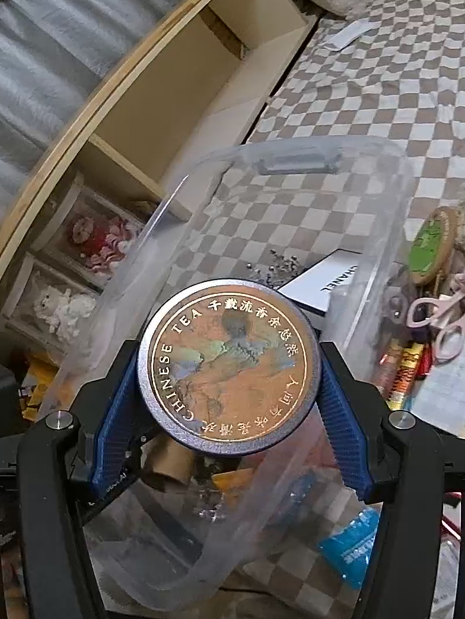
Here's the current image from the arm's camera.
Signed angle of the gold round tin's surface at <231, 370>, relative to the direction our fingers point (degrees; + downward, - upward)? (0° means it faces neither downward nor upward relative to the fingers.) -44
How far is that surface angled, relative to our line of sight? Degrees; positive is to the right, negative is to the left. 1
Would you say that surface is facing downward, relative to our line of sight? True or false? false
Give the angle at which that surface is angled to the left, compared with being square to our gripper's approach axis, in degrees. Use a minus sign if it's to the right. -1
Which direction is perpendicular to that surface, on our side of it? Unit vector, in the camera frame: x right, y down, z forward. (0.02, -0.36, -0.93)
